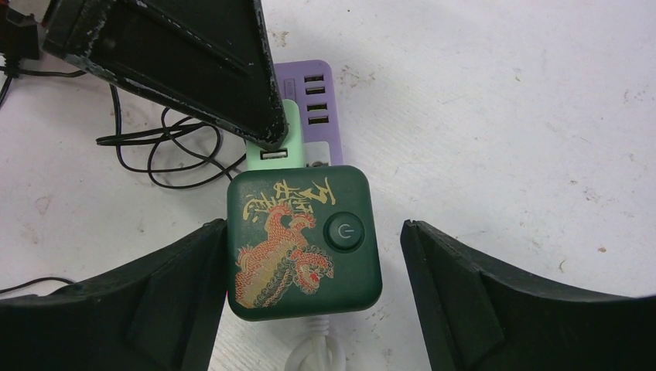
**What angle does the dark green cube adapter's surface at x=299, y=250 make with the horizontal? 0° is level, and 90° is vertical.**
4°.

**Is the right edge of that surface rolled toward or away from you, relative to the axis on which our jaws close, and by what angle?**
3° away from me.

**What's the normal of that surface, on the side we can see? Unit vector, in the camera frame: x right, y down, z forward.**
(0.07, -0.31, -0.95)

